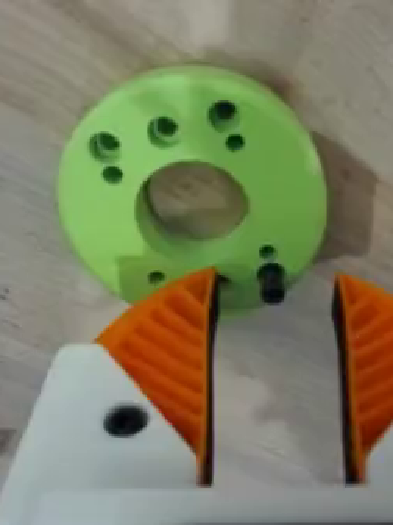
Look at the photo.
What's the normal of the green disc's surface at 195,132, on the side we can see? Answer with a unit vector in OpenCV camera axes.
x=-0.08, y=0.50, z=-0.86
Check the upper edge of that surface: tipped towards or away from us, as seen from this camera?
towards
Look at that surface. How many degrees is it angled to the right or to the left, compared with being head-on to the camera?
5° left
